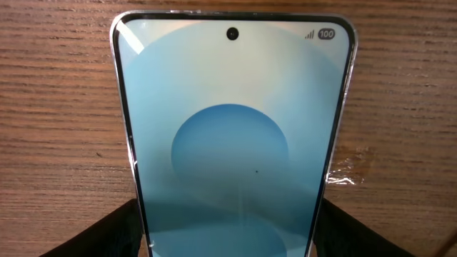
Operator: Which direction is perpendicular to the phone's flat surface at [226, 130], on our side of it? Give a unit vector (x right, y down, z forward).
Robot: [0.01, 0.36, -0.93]
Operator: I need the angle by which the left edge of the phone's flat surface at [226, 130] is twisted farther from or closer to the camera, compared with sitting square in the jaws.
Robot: 1 deg closer to the camera
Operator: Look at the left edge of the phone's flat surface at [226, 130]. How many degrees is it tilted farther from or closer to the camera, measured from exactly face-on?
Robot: 0 deg
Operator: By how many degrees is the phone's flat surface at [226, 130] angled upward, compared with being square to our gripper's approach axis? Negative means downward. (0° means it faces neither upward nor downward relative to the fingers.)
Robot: 5
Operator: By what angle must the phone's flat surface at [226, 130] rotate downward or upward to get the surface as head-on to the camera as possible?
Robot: Turn it 22 deg upward
